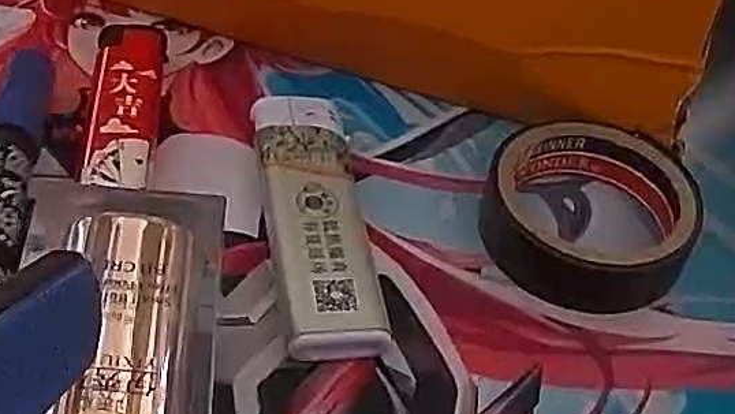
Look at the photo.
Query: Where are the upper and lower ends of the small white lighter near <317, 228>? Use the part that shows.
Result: <290, 92> and <346, 364>
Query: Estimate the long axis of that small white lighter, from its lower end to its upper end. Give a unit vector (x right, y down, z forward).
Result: x=-0.18, y=-0.73, z=0.66
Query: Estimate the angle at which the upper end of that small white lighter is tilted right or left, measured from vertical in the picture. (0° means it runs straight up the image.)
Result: left by 12°
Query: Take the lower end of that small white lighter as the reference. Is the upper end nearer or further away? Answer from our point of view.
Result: further away
